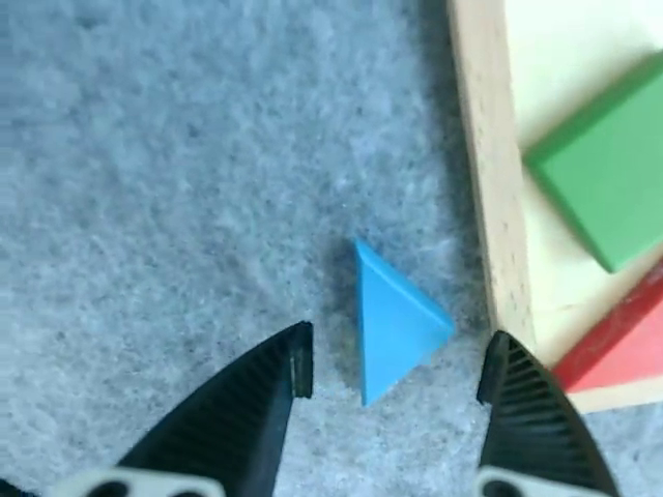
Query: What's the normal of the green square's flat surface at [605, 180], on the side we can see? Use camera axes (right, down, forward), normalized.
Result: (-0.03, 0.41, -0.91)
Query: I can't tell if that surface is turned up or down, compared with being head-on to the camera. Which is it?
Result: down
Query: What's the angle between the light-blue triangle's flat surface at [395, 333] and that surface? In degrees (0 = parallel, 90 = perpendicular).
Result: 3°
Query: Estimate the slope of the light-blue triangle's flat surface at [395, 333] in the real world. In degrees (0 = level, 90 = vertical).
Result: 2°
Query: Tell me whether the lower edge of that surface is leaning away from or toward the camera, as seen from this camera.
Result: away
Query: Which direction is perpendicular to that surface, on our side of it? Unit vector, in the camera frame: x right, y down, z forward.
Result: (0.02, 0.39, -0.92)
